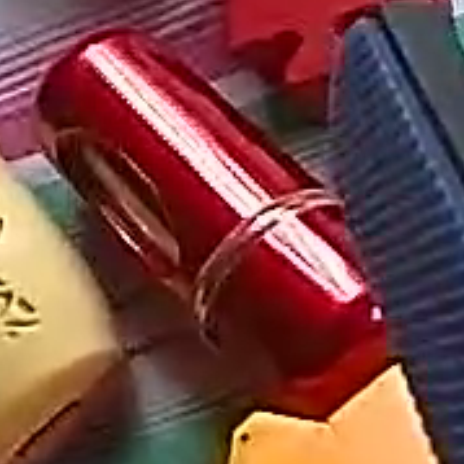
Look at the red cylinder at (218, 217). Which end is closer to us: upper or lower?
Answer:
lower
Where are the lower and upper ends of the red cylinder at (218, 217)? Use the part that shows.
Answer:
(364, 384) and (74, 47)
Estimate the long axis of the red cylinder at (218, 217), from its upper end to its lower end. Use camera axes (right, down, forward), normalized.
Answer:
(0.55, 0.64, -0.53)
